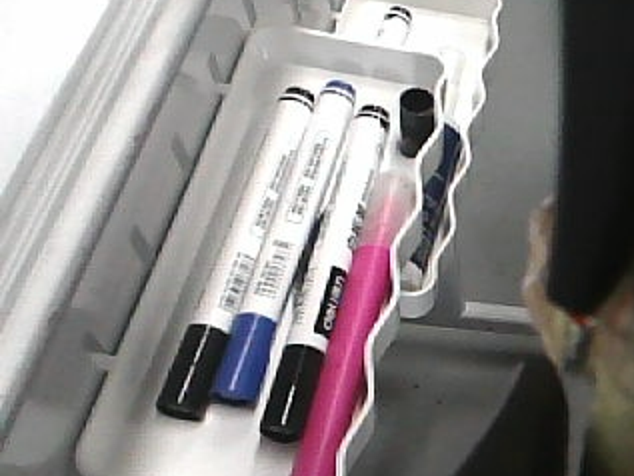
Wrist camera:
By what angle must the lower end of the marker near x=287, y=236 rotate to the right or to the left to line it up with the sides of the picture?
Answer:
Turn it right by 19°.
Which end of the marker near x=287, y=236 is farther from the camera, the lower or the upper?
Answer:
Upper.
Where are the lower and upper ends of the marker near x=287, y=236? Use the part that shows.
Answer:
x=229, y=402 and x=341, y=81
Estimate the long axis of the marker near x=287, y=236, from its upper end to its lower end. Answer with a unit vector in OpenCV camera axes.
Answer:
(-0.25, 0.85, -0.46)
